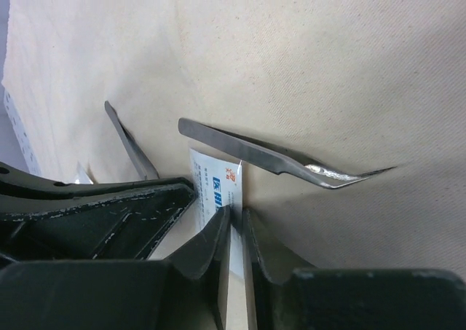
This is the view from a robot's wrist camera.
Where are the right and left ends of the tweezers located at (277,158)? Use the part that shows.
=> (383,195) and (177,125)
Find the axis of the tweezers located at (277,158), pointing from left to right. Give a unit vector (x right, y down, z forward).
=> (0.71, 0.28, -0.65)
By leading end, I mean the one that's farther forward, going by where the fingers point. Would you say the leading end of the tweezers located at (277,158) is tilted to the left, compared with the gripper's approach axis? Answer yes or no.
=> Yes.
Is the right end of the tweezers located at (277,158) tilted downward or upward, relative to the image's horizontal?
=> Down.
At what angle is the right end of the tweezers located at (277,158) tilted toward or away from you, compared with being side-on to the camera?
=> Toward by 38°.
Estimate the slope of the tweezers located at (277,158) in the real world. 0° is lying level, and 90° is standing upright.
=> 0°.
